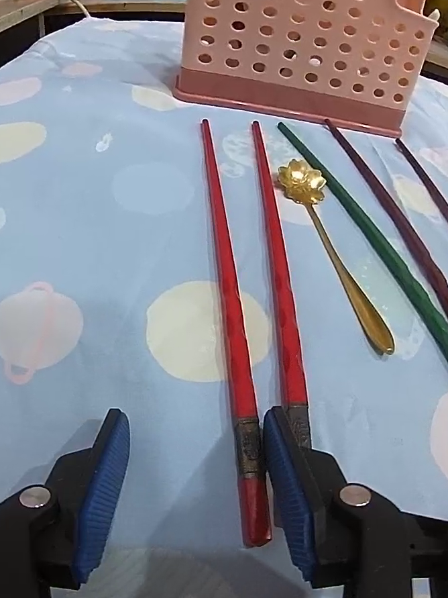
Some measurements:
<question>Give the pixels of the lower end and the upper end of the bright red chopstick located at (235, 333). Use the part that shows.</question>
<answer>(258, 546) and (204, 120)</answer>
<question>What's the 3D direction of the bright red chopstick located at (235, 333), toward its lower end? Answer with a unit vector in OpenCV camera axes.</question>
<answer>[0.09, 0.77, -0.63]</answer>
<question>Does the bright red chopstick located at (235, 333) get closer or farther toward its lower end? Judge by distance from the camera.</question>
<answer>Closer</answer>
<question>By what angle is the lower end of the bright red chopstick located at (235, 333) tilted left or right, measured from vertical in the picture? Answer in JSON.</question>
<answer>{"direction": "right", "degrees": 7}</answer>
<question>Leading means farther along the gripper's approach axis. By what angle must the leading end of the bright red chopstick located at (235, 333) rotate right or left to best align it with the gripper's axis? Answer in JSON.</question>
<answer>{"turn": "right", "degrees": 3}</answer>
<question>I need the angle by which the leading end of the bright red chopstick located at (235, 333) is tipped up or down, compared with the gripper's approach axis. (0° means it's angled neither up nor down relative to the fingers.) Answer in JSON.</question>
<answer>{"direction": "up", "degrees": 37}</answer>
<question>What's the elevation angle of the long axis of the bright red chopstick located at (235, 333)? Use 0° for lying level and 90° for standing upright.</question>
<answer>1°</answer>
